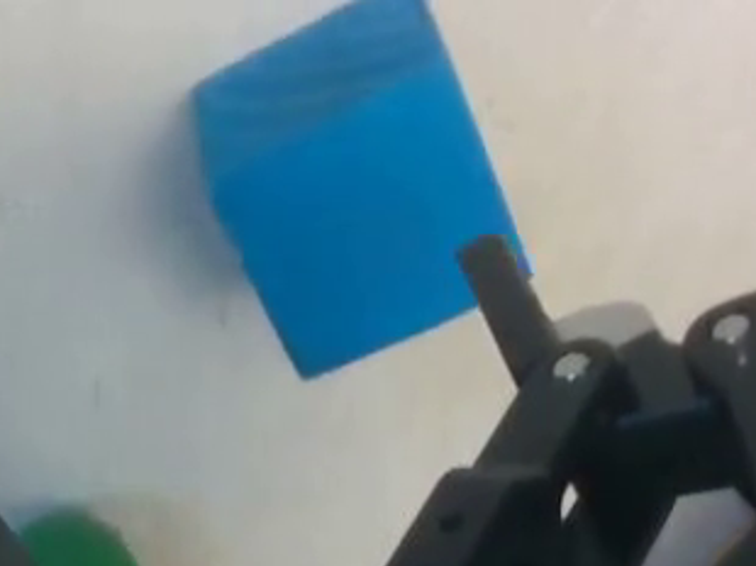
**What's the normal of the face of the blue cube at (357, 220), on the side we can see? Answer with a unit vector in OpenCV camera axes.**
x=0.07, y=0.45, z=-0.89

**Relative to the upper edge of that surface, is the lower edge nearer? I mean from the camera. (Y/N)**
N

